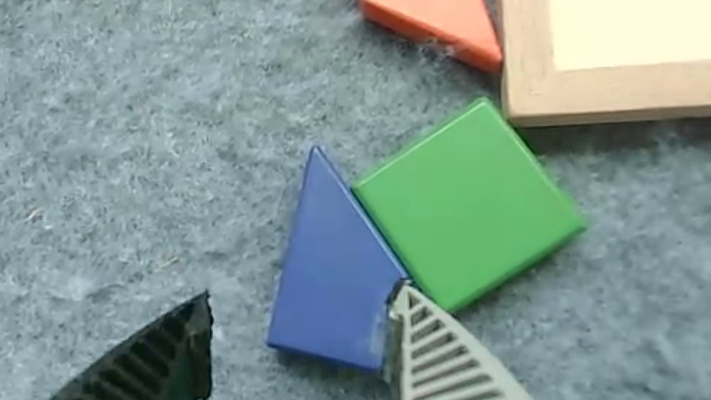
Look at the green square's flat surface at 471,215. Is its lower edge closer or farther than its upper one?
Closer.
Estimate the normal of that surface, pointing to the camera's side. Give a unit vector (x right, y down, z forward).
(-0.05, -0.20, -0.98)
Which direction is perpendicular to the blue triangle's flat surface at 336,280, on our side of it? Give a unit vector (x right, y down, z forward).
(-0.10, -0.19, -0.98)
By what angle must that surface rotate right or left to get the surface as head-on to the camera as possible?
Turn it 7 deg right.
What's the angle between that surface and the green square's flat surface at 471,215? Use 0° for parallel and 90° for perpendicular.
3 deg.
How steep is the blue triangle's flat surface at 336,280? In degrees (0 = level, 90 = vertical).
1 deg.
